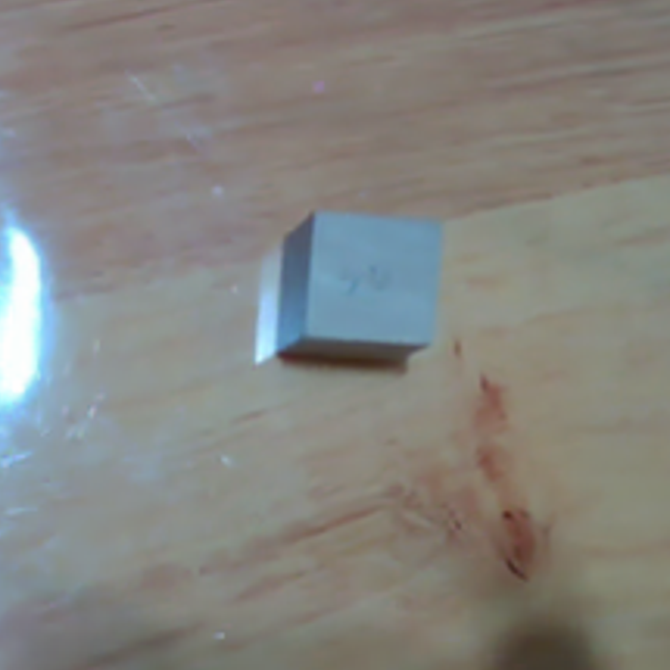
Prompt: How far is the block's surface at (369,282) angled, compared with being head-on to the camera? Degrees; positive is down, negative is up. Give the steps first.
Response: Normal (right, down, forward): (0.24, -0.11, -0.96)
Result: -9

